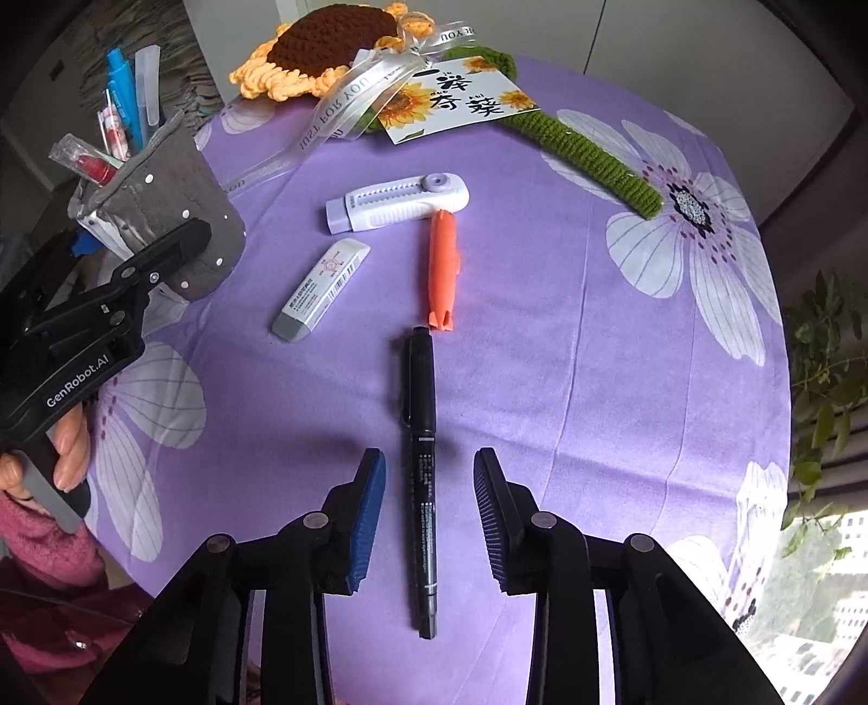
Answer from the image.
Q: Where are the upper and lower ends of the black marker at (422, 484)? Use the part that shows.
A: (418, 326) and (428, 639)
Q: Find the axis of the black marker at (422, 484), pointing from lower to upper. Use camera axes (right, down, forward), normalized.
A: x=-0.03, y=-0.96, z=0.29
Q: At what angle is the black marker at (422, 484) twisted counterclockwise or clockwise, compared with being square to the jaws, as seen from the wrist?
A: 2 degrees CCW
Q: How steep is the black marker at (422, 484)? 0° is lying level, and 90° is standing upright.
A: 2 degrees
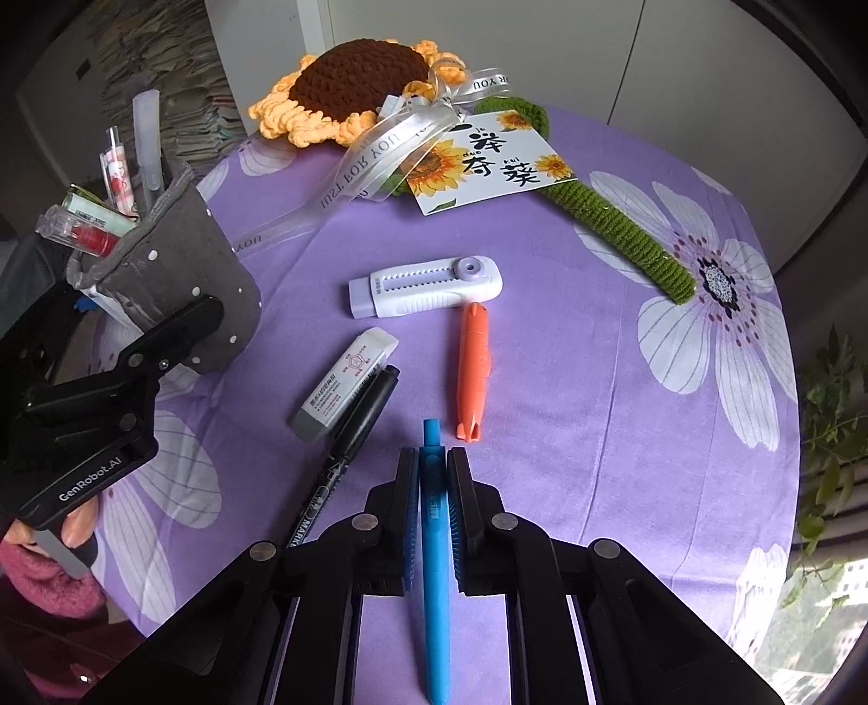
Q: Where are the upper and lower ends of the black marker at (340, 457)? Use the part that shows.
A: (392, 365) and (291, 548)
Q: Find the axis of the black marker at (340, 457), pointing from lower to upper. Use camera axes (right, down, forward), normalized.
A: x=0.45, y=-0.82, z=0.34
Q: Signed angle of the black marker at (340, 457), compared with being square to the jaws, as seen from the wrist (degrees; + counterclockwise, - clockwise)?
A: -32
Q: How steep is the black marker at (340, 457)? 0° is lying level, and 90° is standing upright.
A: 2 degrees
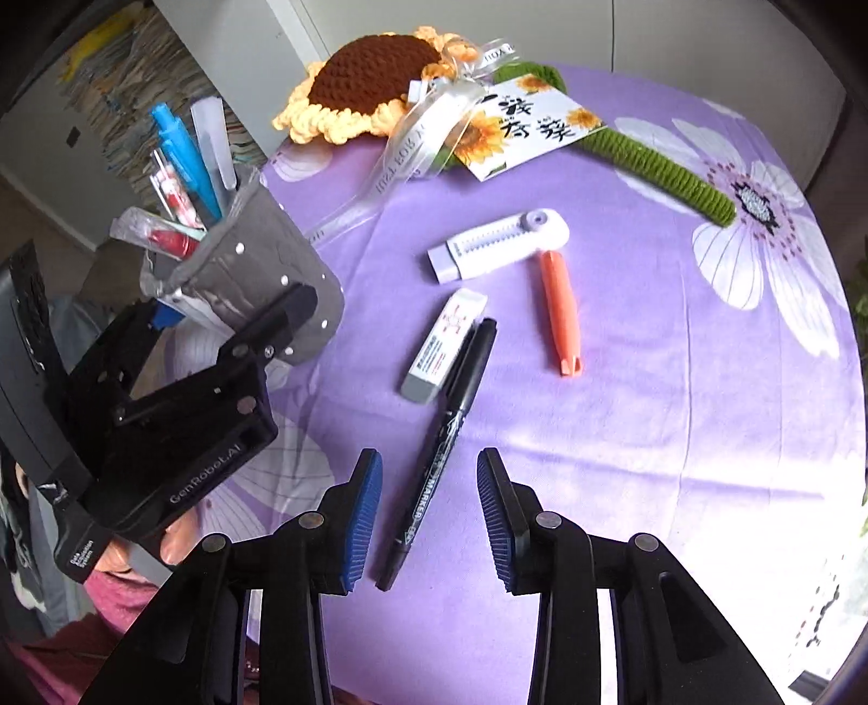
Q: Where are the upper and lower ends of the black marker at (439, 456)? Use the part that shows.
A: (491, 318) and (383, 590)
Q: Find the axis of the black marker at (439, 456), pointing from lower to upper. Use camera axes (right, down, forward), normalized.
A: x=0.36, y=-0.91, z=0.22
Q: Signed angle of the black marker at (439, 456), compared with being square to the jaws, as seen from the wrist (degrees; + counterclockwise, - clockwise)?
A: -23
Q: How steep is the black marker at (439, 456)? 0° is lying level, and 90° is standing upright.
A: 3 degrees
